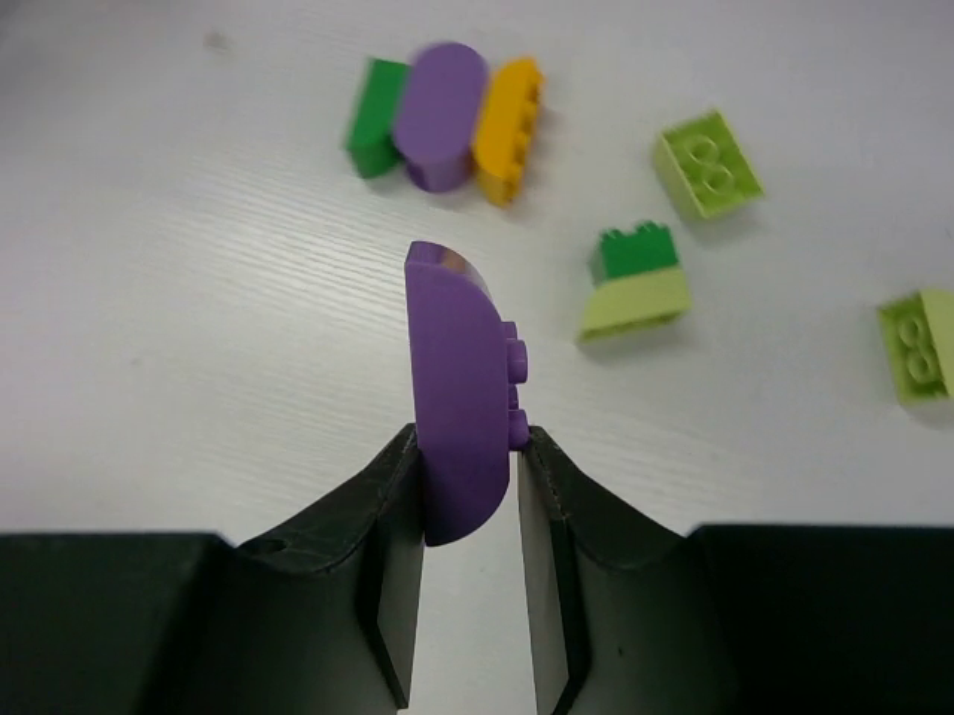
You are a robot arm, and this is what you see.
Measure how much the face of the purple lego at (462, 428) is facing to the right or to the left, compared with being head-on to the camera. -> To the right by 4°.
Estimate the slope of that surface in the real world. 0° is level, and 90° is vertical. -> 28°.
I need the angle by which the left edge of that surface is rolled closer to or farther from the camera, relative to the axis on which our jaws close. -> Closer to the camera by 5°.
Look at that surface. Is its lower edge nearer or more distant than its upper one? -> More distant.
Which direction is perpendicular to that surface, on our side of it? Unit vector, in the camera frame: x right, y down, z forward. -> (0.09, 0.30, -0.95)
